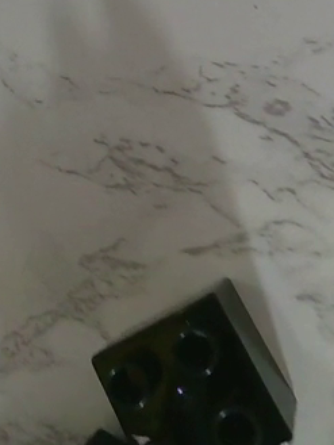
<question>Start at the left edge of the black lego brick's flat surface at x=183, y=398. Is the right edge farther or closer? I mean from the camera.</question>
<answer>closer</answer>
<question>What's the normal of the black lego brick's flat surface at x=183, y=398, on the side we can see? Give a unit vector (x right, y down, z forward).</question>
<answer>(-0.28, 0.03, -0.96)</answer>
